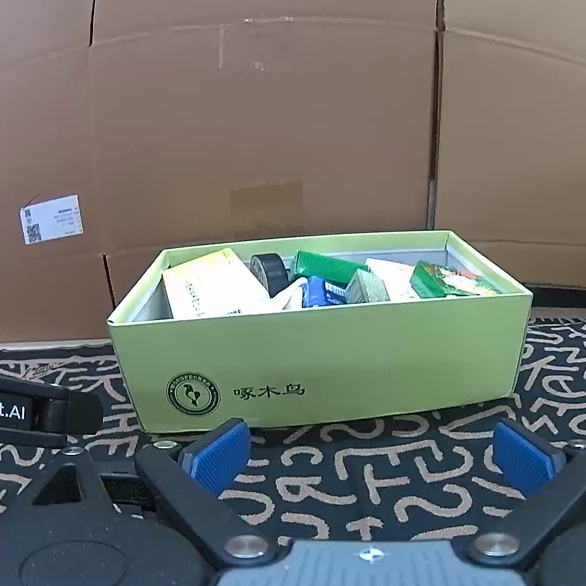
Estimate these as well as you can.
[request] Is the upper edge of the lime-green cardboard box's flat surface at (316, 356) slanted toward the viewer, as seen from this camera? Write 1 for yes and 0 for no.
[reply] 1
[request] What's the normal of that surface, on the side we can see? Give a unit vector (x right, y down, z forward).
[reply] (-0.04, 0.35, -0.94)
